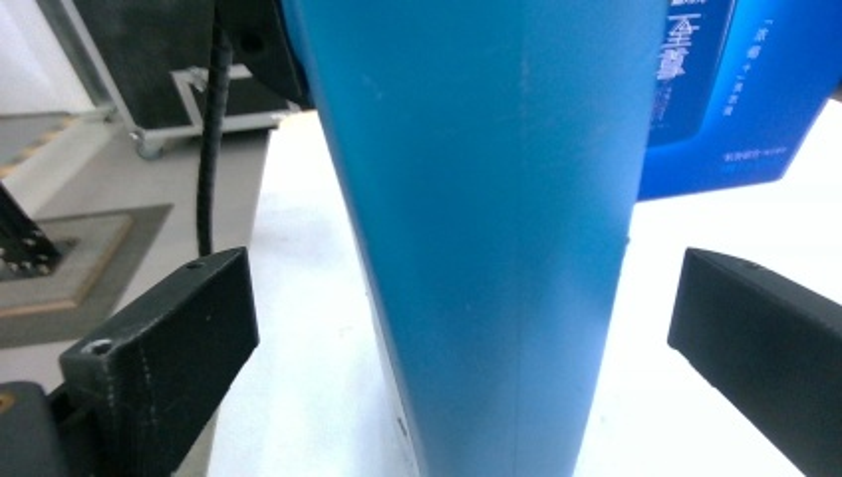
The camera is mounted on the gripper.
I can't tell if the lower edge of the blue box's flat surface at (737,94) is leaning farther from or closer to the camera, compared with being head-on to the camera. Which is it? farther
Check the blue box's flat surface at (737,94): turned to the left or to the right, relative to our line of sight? right
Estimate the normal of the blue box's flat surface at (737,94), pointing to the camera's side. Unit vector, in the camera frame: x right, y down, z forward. (0.15, 0.63, -0.77)
